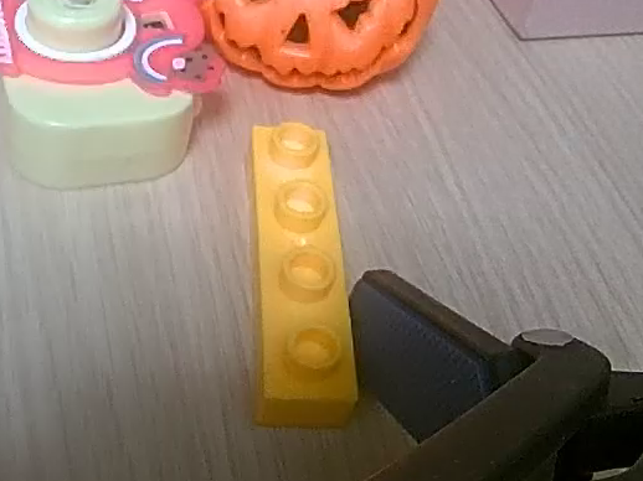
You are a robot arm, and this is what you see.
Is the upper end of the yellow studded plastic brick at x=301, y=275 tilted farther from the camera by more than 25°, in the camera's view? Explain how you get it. Ends: upper x=286, y=123; lower x=312, y=427
Axis, lower to upper (right, down, forward): (-0.10, -0.78, 0.62)
Result: Yep
